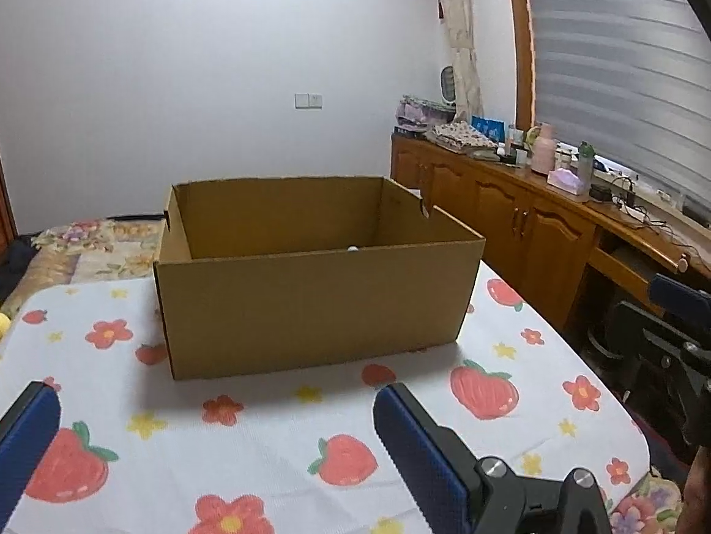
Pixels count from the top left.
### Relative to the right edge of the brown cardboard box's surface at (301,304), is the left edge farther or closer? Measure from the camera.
closer

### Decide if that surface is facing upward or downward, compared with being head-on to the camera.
downward

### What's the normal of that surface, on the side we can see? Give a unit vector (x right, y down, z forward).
(0.38, 0.49, -0.78)

